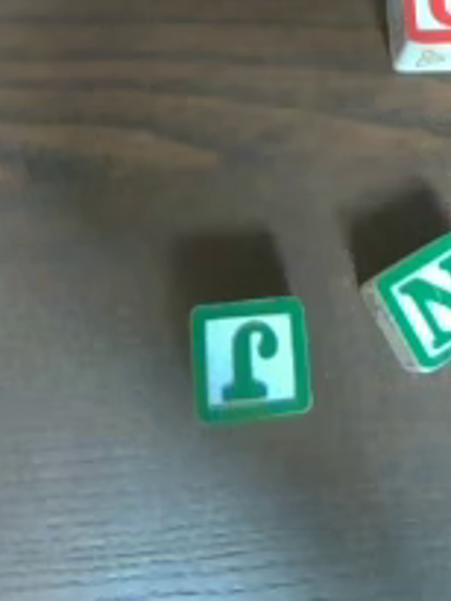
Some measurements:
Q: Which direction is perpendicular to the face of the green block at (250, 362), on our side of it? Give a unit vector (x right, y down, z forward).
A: x=-0.03, y=-0.06, z=-1.00
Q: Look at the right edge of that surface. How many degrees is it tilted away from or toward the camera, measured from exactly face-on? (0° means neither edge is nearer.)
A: 0 deg.
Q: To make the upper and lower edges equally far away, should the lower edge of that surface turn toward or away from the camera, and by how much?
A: 0 deg.
